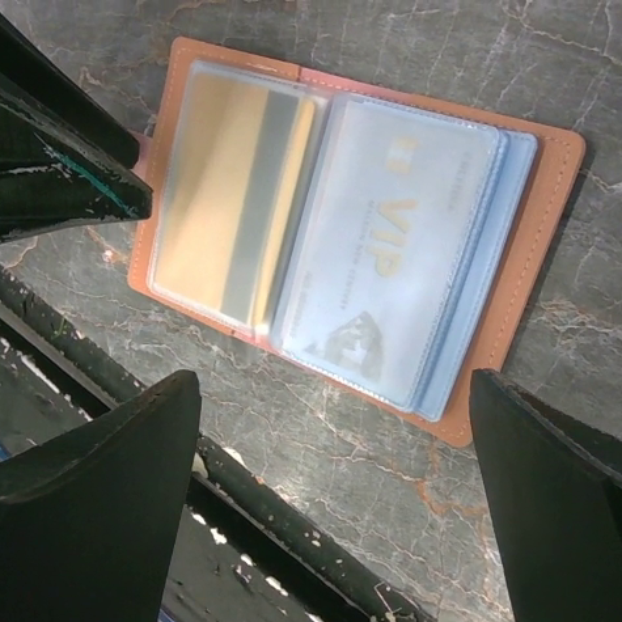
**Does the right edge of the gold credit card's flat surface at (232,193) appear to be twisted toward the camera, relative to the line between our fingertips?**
yes

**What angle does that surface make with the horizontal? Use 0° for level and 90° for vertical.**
2°

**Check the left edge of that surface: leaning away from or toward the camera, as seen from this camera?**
away

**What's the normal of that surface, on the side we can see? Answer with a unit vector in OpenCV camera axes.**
[-0.51, 0.09, -0.85]

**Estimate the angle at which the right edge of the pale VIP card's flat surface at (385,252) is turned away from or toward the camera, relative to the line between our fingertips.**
toward by 27°

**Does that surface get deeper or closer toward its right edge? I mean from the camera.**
closer

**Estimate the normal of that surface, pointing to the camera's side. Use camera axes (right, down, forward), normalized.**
[-0.51, 0.10, -0.86]

